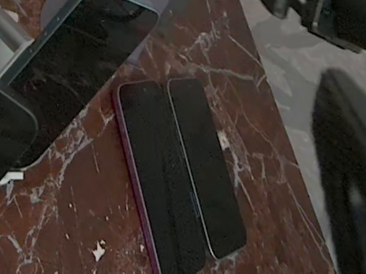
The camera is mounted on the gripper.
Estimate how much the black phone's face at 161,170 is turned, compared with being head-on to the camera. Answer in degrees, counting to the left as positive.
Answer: -53
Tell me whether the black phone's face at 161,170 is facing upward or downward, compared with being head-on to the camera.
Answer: Up.
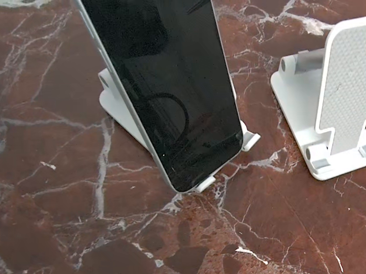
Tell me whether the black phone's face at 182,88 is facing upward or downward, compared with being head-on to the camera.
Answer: Down.
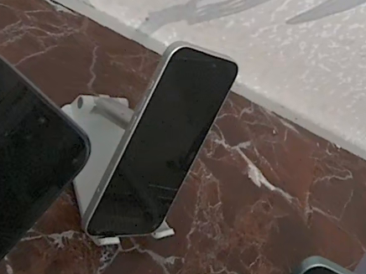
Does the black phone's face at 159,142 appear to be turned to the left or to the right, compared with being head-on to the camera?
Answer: Right.
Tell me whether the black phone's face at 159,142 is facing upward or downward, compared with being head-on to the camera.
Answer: Down.
